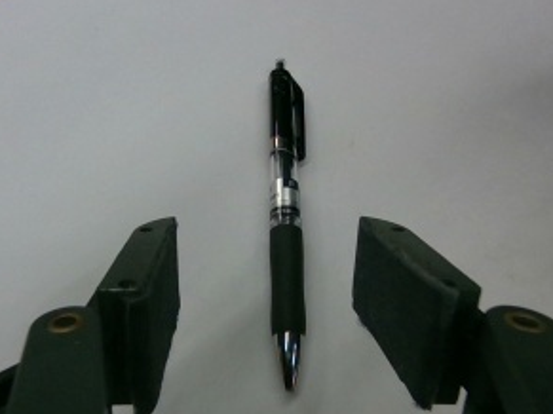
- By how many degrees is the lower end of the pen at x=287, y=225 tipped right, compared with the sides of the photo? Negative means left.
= 0
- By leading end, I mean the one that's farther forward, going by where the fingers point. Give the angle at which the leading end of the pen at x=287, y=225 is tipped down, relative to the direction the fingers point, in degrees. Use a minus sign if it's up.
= -40
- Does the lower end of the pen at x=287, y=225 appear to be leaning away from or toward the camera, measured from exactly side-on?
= toward the camera
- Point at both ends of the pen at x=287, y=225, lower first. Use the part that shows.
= x=288, y=390 and x=285, y=61
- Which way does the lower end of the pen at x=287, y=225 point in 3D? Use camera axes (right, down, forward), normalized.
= x=-0.01, y=0.83, z=-0.56
